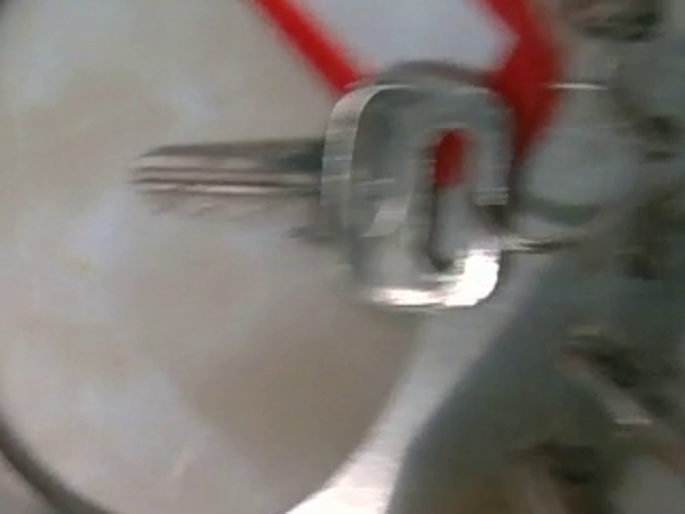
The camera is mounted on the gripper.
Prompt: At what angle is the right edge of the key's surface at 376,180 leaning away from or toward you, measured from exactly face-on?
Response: 23 degrees toward me

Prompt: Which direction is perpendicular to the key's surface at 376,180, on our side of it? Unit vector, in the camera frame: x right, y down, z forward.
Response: (-0.42, -0.06, -0.91)

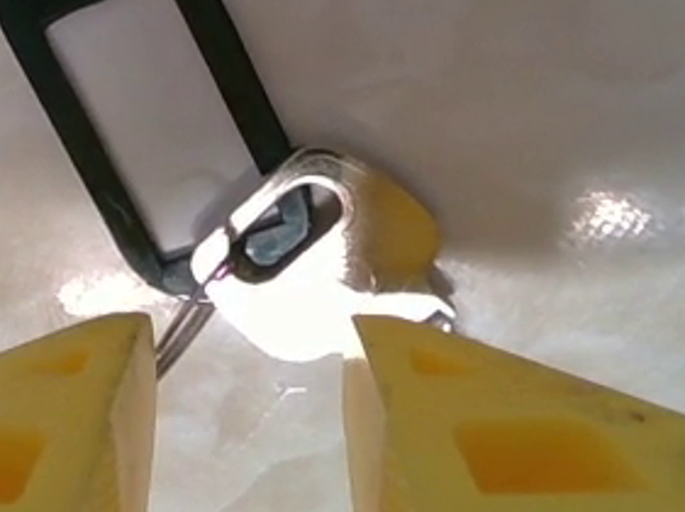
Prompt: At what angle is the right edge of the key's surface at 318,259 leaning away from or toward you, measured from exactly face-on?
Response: 7 degrees toward me

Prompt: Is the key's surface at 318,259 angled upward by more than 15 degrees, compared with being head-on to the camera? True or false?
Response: false

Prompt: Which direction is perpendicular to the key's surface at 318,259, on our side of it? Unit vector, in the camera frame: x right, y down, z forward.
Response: (-0.08, 0.55, -0.83)

